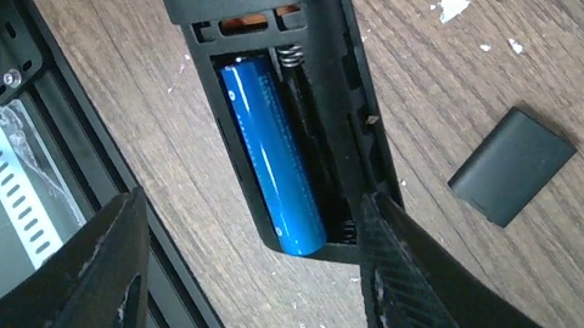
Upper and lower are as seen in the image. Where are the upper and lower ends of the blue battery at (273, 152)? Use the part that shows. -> (240, 59) and (309, 254)
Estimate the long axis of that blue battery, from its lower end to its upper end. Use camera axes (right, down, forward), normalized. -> (-0.32, -0.90, -0.30)
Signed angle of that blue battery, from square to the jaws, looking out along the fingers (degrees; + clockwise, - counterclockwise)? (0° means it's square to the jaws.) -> -21
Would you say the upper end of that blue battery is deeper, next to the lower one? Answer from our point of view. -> No
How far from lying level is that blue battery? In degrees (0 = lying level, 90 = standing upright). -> 10°
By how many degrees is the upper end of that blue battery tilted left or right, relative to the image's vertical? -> 20° left
